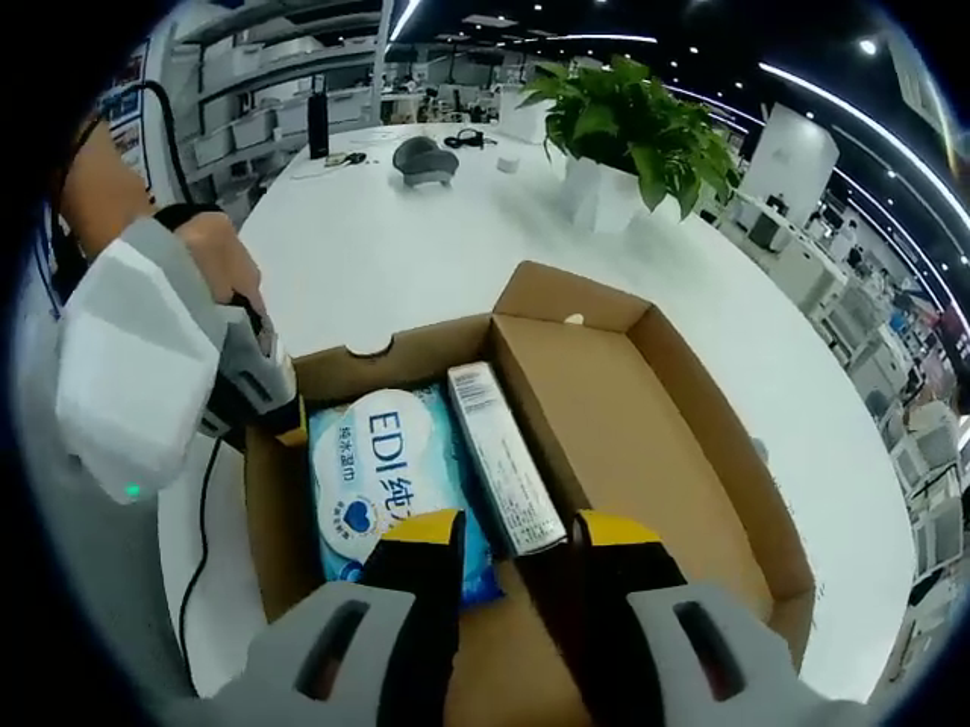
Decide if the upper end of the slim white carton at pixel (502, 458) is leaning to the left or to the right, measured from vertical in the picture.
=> left
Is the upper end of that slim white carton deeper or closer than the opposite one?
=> deeper
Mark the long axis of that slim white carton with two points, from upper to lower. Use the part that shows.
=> (462, 363) and (545, 551)
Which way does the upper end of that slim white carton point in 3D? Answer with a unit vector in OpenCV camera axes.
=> (-0.35, -0.75, 0.57)
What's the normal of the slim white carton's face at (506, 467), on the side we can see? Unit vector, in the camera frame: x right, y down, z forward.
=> (0.03, -0.61, -0.79)
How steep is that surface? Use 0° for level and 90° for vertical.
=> 5 degrees
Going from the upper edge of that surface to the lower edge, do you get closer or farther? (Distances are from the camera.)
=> closer
